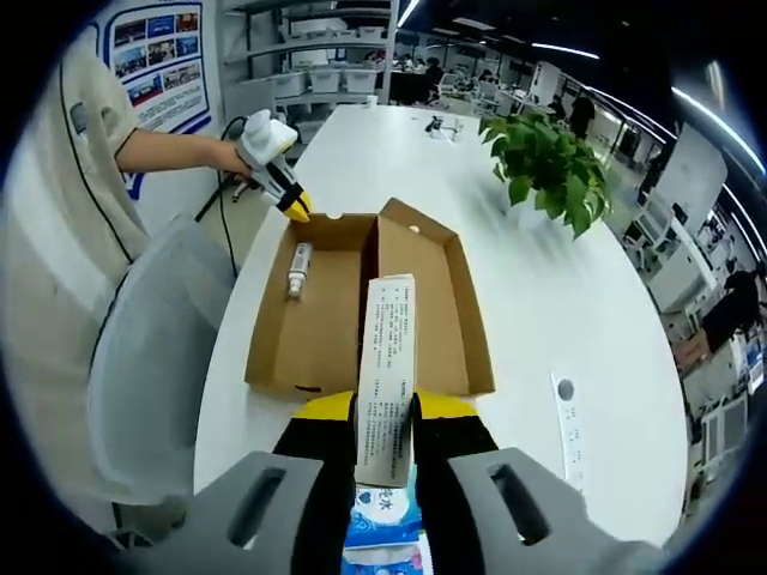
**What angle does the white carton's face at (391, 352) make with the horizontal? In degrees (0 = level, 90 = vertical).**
13 deg

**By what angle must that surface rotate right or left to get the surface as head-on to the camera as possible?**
Turn it right by 7 deg

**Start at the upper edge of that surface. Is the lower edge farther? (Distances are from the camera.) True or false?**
False

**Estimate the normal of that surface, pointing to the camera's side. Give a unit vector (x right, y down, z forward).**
[-0.15, -0.53, -0.84]

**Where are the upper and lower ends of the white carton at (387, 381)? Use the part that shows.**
(394, 274) and (378, 486)

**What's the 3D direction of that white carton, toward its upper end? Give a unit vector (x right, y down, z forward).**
[0.08, -0.84, 0.54]

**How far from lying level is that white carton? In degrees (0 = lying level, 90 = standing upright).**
4 deg

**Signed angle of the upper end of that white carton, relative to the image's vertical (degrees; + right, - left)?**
4

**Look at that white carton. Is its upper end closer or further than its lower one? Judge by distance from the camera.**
Further

